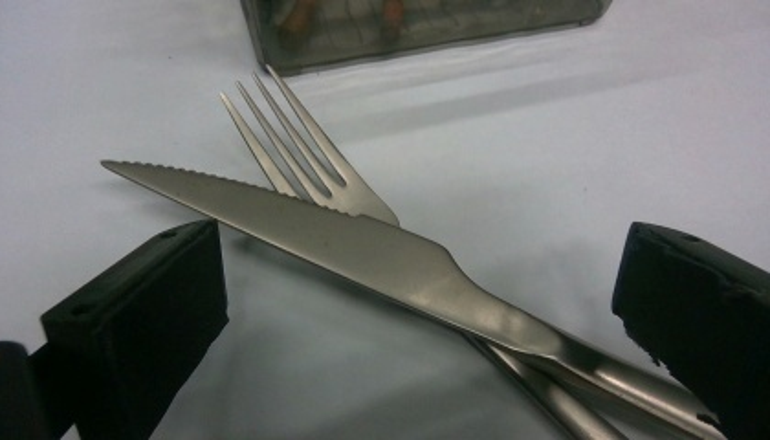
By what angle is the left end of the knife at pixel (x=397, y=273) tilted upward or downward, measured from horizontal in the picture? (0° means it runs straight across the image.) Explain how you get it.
Ends: left (x=113, y=144); right (x=727, y=423)
Result: 24° upward
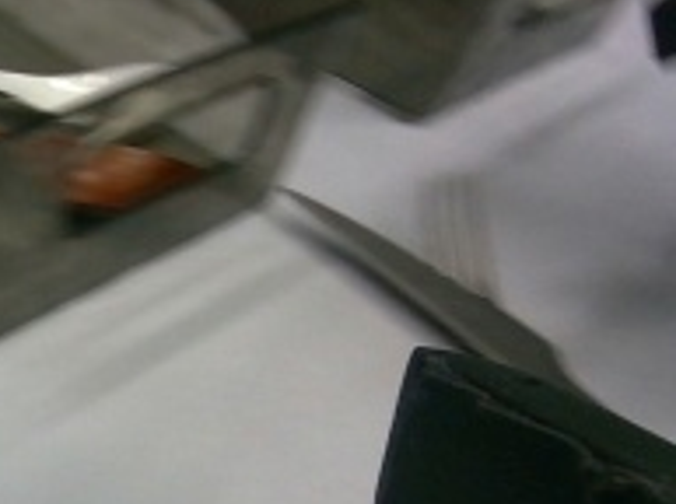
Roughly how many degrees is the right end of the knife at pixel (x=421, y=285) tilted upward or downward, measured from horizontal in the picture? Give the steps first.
Ends: right (x=588, y=392); left (x=281, y=195)
Result: 33° downward
